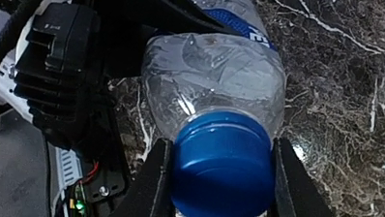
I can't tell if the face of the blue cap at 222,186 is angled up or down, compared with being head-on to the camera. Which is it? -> Down.
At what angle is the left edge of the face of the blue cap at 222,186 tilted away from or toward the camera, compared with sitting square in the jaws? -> Away by 1°.
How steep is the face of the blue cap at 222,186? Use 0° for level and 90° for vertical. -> 58°.
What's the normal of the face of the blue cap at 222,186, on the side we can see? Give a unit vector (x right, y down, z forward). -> x=-0.10, y=0.45, z=-0.89
